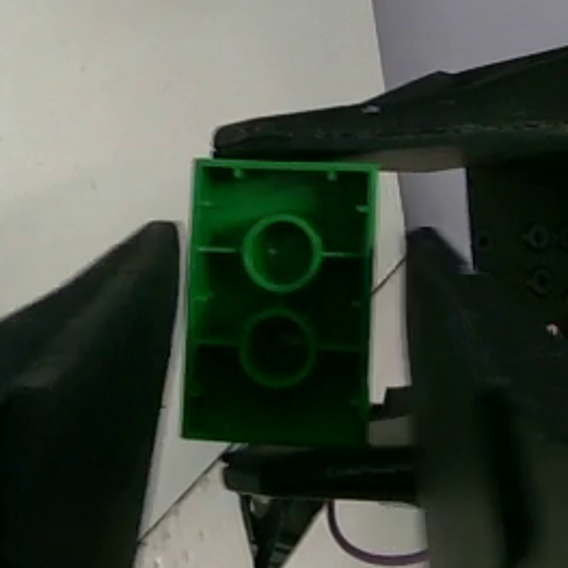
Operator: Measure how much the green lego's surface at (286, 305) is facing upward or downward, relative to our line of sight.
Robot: Upward by 1 degree.
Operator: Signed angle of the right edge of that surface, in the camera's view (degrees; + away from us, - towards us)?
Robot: -3
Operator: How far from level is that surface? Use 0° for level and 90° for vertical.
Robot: 62 degrees.
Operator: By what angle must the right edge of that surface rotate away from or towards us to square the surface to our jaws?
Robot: Turn it away from us by 1 degree.
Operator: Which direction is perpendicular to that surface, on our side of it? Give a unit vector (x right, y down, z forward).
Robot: (-0.06, -0.04, -1.00)
